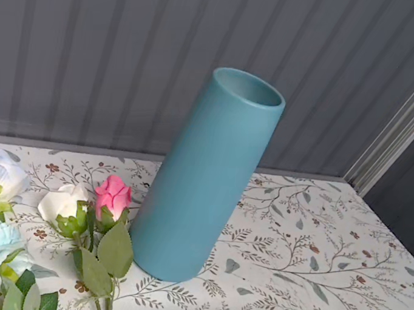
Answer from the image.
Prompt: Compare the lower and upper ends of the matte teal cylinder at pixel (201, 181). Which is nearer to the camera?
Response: The upper end.

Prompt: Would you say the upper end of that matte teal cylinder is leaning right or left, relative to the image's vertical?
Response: Right.

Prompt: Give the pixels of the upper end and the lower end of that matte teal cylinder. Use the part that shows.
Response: (252, 75) and (154, 276)

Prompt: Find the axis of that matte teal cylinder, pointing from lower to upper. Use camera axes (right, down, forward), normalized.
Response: (0.40, -0.83, -0.40)

